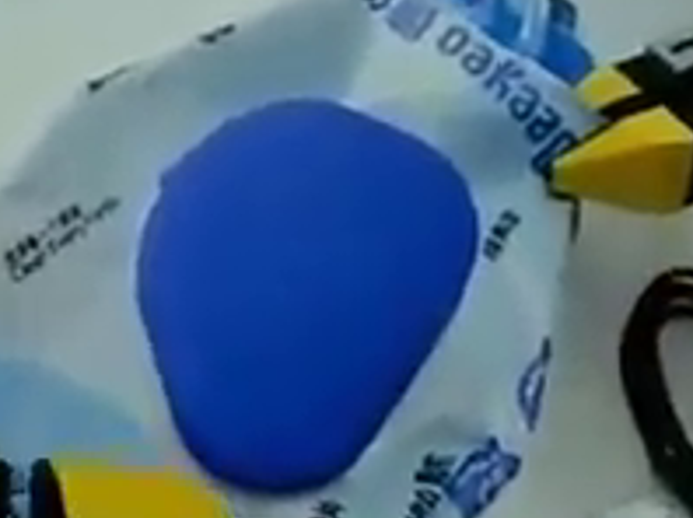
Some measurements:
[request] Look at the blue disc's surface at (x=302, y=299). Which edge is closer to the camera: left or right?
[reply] the left edge
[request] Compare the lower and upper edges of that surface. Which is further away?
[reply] the upper edge
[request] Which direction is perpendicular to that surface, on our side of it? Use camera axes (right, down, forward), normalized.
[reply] [0.48, -0.44, -0.76]
